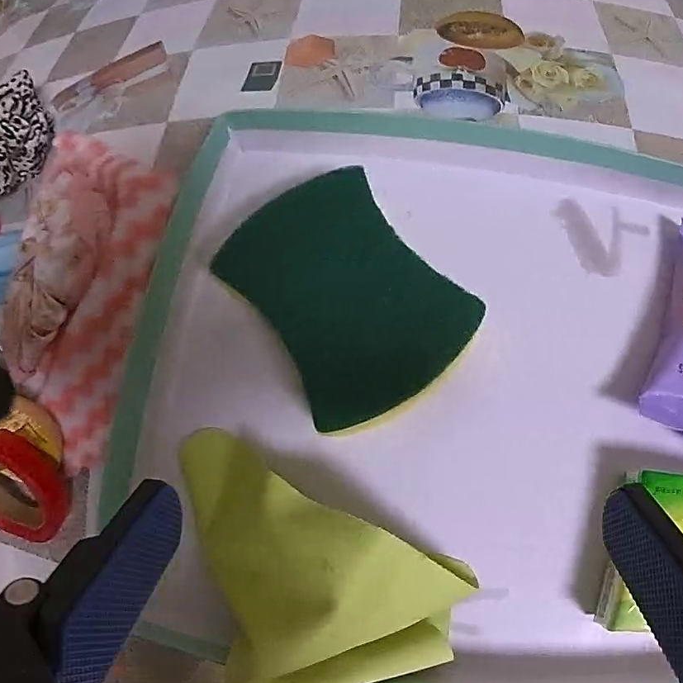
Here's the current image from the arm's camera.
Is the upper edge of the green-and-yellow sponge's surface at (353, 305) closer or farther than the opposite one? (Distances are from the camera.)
farther
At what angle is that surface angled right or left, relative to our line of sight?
left by 7 deg
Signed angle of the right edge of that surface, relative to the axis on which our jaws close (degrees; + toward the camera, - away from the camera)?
3
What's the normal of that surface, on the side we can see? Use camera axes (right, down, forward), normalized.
[-0.13, -0.28, -0.95]
